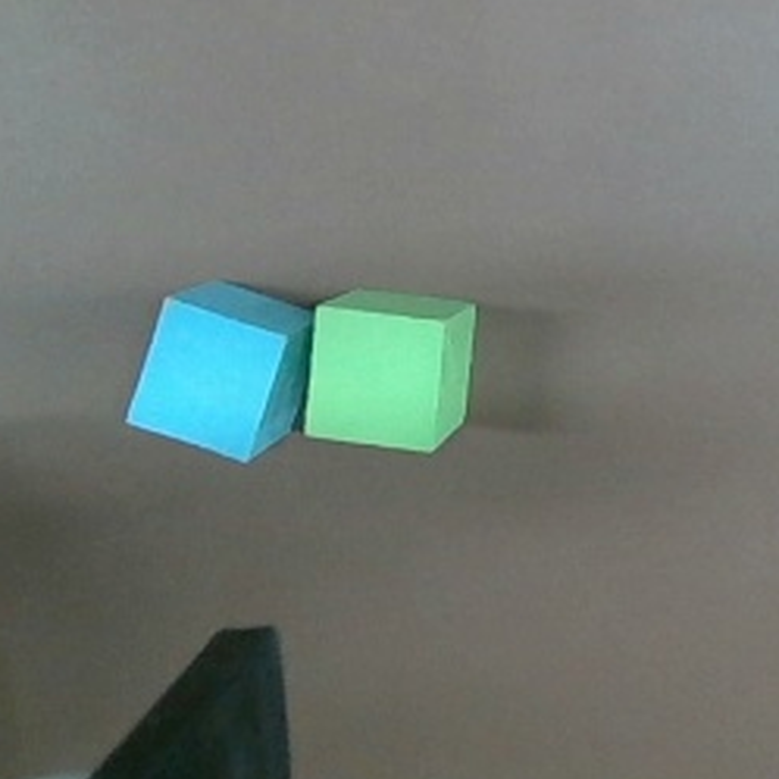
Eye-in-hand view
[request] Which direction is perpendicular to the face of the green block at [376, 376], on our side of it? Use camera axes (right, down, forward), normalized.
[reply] x=-0.28, y=0.17, z=-0.95
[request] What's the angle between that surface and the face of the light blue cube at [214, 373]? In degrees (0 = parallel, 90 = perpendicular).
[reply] 1°
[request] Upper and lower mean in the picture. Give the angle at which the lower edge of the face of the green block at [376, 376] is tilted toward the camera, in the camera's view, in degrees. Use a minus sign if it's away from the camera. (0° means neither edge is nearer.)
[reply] -9
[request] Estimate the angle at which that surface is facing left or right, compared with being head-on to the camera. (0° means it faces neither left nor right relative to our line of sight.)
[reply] 17° left
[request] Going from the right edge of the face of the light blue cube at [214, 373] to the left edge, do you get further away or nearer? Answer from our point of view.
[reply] further away
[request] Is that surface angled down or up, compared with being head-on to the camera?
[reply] down
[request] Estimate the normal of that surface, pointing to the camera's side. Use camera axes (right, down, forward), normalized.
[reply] x=-0.27, y=0.18, z=-0.95
